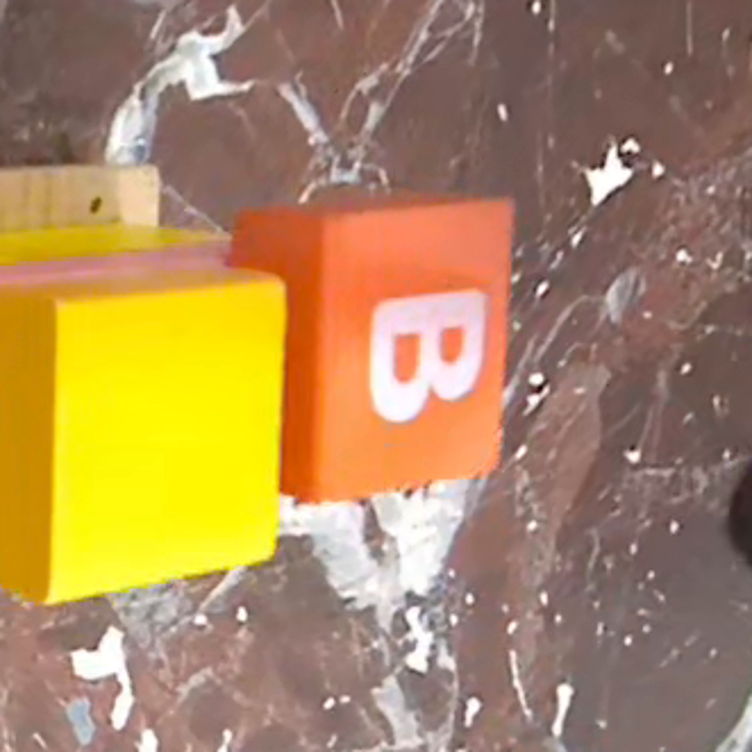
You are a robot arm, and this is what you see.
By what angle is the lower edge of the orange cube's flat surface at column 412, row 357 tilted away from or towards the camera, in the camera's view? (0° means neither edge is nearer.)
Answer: 10 degrees away
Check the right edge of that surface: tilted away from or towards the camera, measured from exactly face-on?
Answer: Away
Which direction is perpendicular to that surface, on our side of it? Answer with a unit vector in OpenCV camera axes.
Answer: (0.75, 0.12, -0.64)
